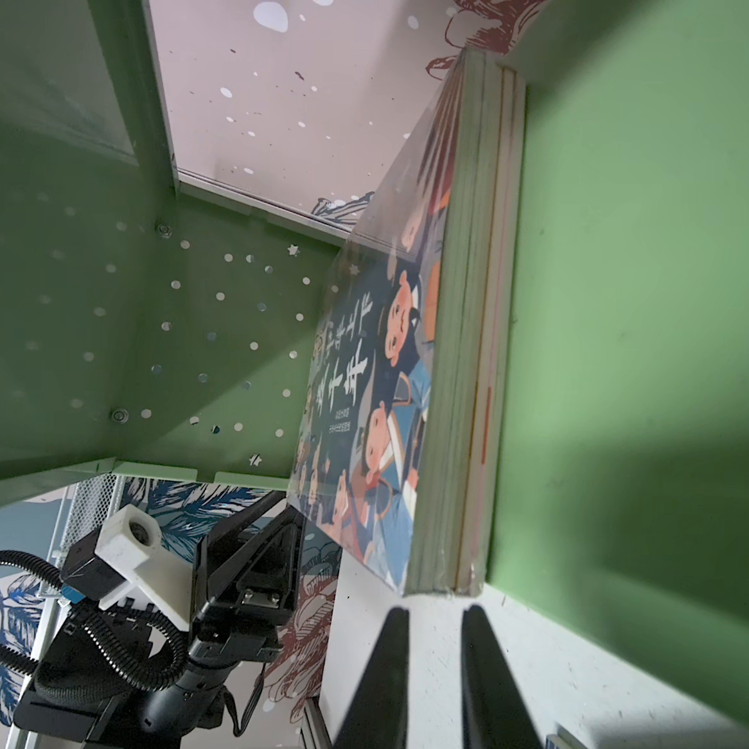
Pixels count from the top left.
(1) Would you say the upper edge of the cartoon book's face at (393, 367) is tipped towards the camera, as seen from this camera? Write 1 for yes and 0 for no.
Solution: 0
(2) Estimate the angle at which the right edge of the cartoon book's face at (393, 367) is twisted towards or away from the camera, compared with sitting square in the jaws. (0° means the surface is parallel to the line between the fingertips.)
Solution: 64° towards
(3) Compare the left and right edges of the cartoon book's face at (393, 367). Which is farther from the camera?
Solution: left
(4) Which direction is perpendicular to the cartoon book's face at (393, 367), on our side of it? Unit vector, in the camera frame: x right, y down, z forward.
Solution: x=-0.94, y=-0.19, z=-0.28
